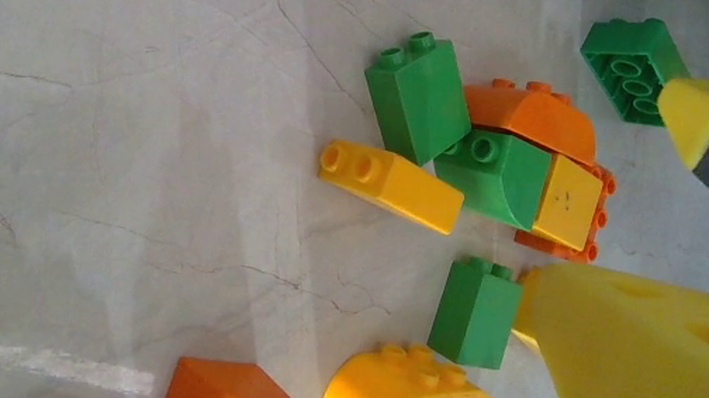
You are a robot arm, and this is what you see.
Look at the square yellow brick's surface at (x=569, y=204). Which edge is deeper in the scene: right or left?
Right

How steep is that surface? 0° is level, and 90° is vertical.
1°

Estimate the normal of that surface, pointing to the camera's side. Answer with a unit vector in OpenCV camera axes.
x=0.64, y=0.23, z=-0.73

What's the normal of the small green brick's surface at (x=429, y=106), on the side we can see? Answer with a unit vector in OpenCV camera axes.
x=0.64, y=0.23, z=-0.73

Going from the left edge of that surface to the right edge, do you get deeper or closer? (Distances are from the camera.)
Deeper

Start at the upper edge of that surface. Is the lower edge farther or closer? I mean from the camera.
Farther

